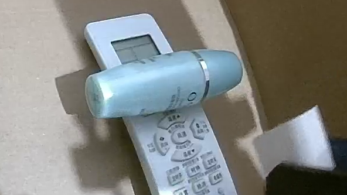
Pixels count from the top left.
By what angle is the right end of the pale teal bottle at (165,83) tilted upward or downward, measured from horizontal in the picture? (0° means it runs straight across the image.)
Up by 13 degrees
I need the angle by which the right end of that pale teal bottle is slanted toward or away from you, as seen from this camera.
Away by 33 degrees
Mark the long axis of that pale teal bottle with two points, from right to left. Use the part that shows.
(242,64) and (86,101)
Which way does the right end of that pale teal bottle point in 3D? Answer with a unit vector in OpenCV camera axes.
(0.82, -0.20, 0.53)
